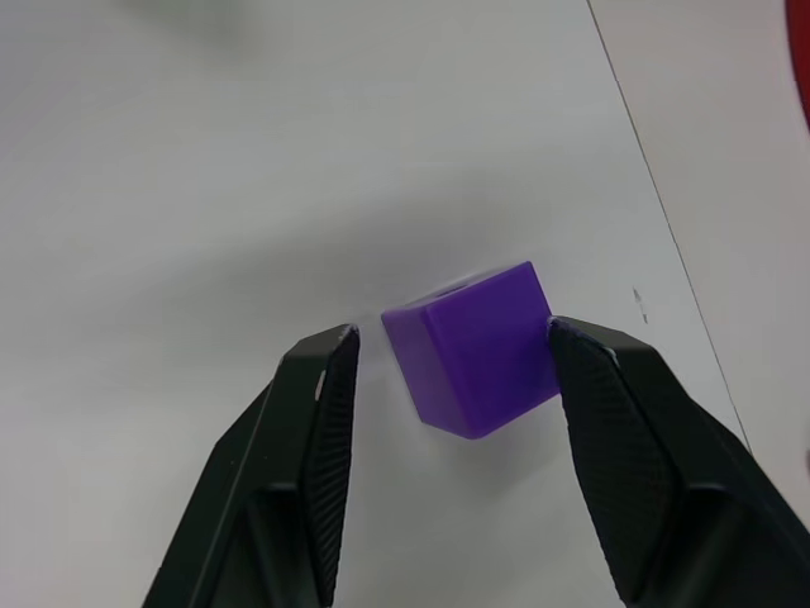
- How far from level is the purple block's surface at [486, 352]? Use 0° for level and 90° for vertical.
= 2°
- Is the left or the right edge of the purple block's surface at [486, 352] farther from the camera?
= the right edge
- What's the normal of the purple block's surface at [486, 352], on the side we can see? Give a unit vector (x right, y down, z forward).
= [0.34, -0.12, -0.93]
